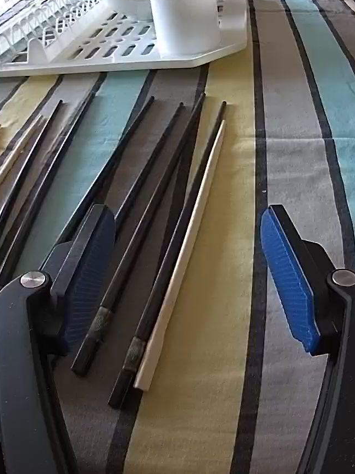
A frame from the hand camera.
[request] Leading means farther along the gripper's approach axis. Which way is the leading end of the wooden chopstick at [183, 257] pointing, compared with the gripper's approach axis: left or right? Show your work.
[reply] Ends: upper [224, 121]; lower [139, 389]
Axis, lower to upper (right, down, forward): (0.28, -0.82, 0.50)
Fingers: (0.02, -0.55, 0.84)
Result: right
